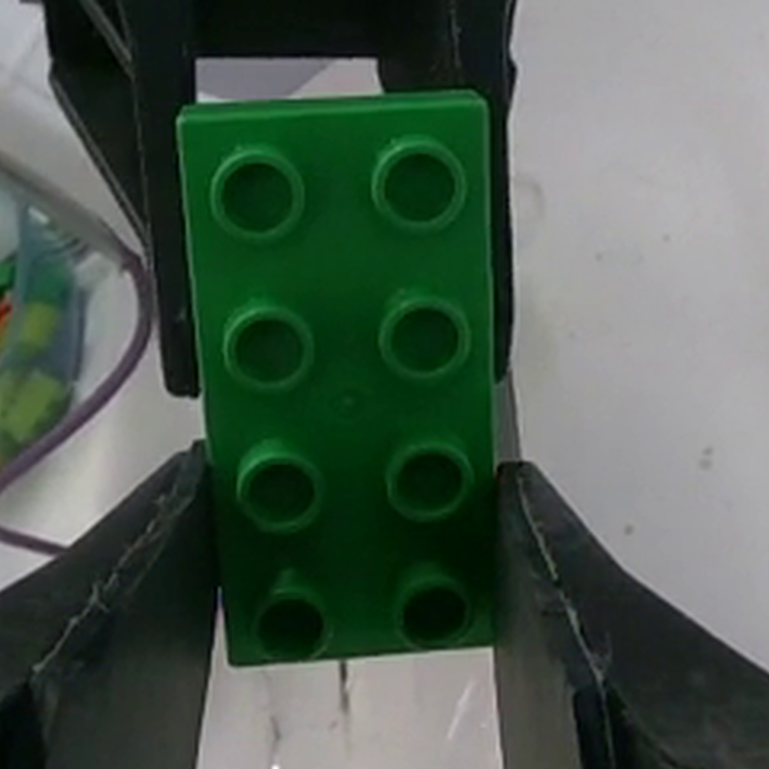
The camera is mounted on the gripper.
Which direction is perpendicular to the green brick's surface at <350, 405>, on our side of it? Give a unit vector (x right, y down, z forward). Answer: [0.03, 0.30, -0.95]
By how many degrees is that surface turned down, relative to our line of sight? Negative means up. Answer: 19
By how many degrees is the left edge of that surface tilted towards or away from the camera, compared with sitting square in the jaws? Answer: 3 deg towards the camera
